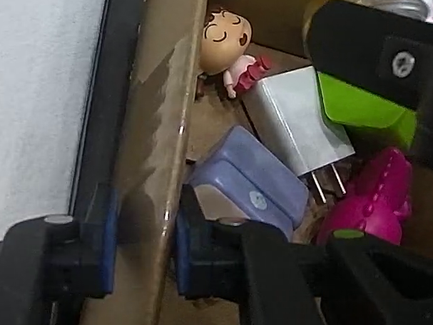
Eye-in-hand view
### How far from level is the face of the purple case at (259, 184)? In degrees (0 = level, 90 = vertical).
22 deg.

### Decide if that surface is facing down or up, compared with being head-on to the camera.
Up.

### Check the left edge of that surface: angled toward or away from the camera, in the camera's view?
Toward.

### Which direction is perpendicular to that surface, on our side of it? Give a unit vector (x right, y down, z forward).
[0.52, -0.55, -0.66]

